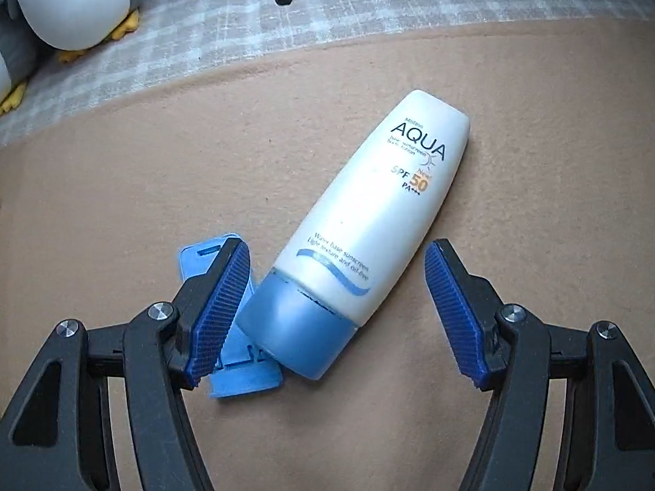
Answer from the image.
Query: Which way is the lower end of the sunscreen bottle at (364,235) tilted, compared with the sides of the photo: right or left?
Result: left
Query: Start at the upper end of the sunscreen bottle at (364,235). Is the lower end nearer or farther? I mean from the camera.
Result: nearer
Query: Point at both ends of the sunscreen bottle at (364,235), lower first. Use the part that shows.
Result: (278,363) and (443,100)
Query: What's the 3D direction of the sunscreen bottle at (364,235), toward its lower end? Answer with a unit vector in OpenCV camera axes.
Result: [-0.54, 0.82, -0.17]
